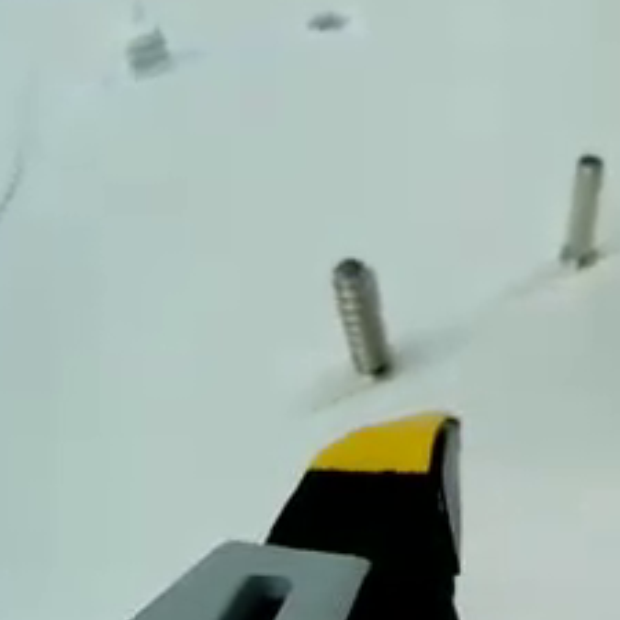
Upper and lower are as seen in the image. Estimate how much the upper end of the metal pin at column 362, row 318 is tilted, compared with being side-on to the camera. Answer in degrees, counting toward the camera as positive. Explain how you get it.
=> Ends: upper column 349, row 259; lower column 376, row 377
Axis, lower to upper (right, down, forward): (-0.19, -0.66, -0.73)
Result: 49
